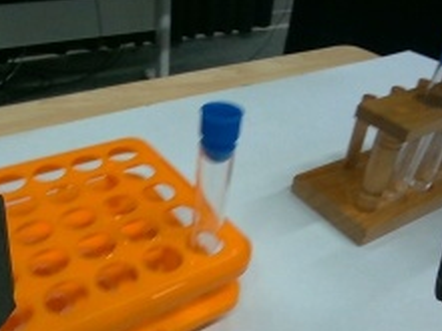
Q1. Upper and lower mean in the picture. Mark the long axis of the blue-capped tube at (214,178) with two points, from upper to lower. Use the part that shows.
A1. (224,102) and (204,253)

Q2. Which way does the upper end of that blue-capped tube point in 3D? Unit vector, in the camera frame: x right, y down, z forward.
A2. (0.11, -0.81, -0.58)

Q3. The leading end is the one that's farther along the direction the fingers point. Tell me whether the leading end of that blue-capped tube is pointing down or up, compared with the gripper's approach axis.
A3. down

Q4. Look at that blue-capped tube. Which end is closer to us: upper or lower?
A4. upper

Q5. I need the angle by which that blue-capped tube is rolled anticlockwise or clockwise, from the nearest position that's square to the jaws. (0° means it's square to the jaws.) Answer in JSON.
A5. {"direction": "clockwise", "degrees": 4}

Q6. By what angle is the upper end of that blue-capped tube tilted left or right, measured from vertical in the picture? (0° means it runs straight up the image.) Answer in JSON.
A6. {"direction": "right", "degrees": 8}

